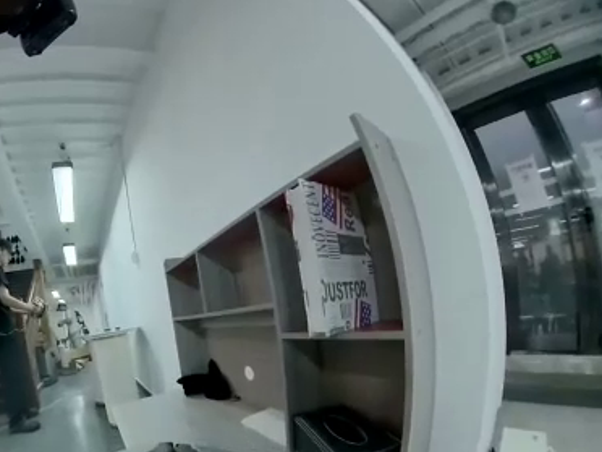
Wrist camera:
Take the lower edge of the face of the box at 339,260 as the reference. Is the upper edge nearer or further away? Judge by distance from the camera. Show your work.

Normal (right, down, forward): [0.71, -0.33, -0.62]
Result: further away

